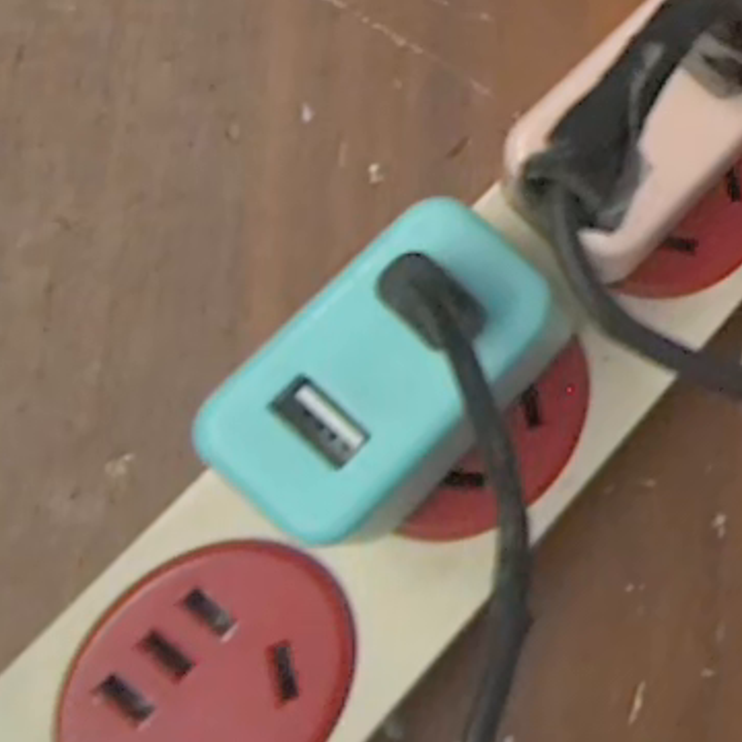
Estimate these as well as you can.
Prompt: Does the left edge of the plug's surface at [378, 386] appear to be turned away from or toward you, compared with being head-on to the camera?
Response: away

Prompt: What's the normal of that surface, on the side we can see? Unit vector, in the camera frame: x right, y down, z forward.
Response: x=-0.25, y=-0.17, z=-0.95

